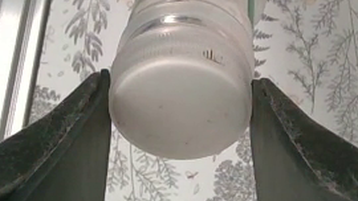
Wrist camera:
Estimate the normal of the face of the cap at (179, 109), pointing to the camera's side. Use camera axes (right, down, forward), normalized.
x=-0.02, y=0.65, z=-0.76
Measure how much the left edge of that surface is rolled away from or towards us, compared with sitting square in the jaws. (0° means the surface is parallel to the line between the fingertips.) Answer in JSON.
{"direction": "none", "degrees": 0}
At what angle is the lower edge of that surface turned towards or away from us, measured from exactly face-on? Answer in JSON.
{"direction": "away", "degrees": 42}
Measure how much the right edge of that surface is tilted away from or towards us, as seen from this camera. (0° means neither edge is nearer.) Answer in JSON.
{"direction": "towards", "degrees": 1}
